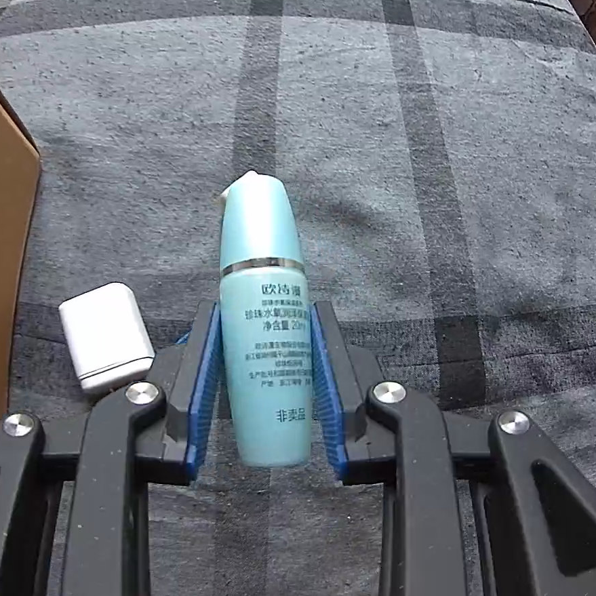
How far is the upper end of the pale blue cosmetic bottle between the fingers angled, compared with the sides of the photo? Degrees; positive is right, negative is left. -4
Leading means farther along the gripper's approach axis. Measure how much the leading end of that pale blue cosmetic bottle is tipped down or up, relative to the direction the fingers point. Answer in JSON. {"direction": "up", "degrees": 47}
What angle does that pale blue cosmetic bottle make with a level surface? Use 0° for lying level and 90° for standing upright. 3 degrees
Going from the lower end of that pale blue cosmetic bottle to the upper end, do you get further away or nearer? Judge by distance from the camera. further away
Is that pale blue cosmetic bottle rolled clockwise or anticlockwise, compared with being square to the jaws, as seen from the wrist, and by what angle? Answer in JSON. {"direction": "anticlockwise", "degrees": 6}
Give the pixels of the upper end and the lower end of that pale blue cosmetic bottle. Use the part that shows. (255,170) and (277,468)
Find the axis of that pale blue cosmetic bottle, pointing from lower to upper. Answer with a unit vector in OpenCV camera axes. (-0.10, -0.96, 0.27)
